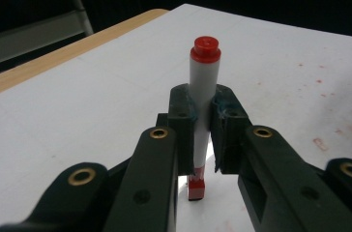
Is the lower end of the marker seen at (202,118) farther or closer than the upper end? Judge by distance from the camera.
farther
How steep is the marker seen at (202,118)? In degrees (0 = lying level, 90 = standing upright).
77 deg
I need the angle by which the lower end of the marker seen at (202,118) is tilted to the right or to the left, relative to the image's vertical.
3 deg to the left
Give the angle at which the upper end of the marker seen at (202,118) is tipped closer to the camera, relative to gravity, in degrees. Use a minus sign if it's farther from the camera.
-13
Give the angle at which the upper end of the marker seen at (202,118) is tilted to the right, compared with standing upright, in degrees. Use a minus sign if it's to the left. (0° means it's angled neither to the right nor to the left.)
2
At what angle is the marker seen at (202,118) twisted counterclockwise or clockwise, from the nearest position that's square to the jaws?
0 deg
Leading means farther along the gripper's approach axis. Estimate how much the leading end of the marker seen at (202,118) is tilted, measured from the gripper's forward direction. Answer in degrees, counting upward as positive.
-75
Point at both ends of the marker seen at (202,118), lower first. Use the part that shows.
(198,200) and (206,36)
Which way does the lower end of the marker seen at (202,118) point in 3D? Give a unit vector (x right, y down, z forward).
[0.03, 0.85, 0.53]
